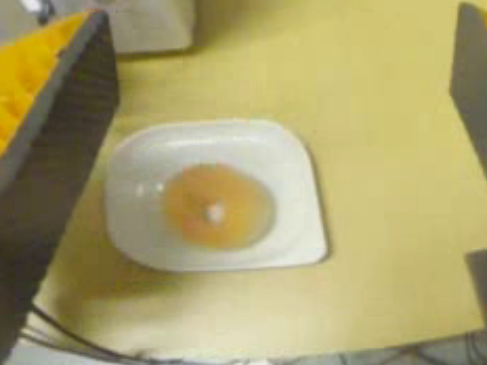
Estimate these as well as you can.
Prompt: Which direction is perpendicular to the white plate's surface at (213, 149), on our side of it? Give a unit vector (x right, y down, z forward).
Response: [-0.20, -0.29, -0.94]

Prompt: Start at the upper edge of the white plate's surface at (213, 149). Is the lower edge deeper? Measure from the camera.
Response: Nope.

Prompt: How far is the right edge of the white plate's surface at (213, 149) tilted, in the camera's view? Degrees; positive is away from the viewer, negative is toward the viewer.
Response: -14

